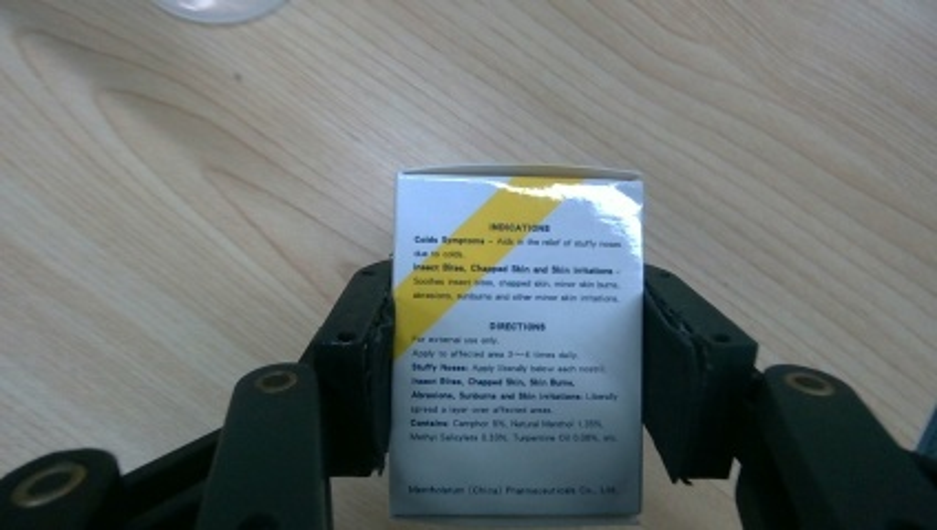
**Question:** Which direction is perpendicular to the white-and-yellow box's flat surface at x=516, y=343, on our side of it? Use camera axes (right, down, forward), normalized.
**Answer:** x=0.01, y=-0.06, z=-1.00

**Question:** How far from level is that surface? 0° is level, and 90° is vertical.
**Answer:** 6 deg

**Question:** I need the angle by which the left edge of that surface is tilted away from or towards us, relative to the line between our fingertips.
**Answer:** 0 deg

